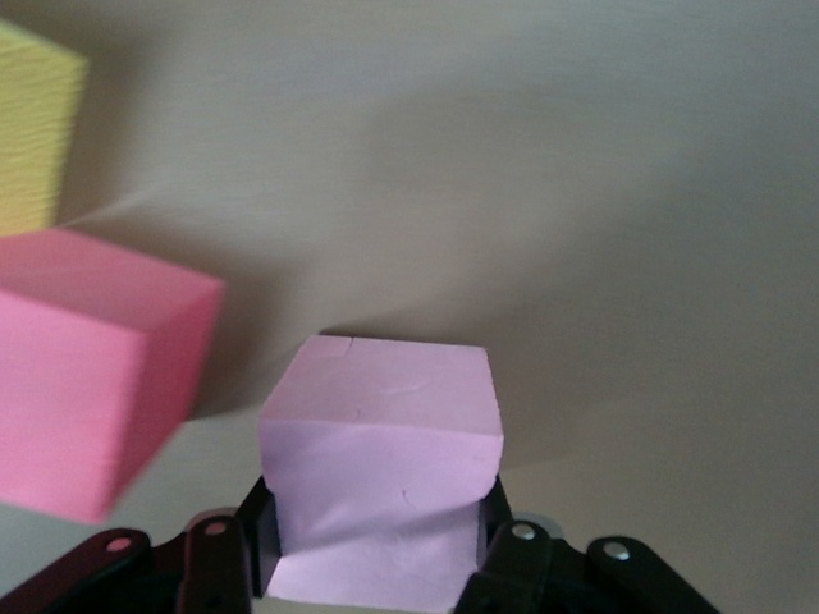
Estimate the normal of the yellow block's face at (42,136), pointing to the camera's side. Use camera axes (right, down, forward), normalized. (0.92, 0.38, 0.09)
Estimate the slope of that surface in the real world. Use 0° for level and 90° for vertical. 89°
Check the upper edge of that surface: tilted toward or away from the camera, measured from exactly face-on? toward the camera
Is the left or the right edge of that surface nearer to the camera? the left edge
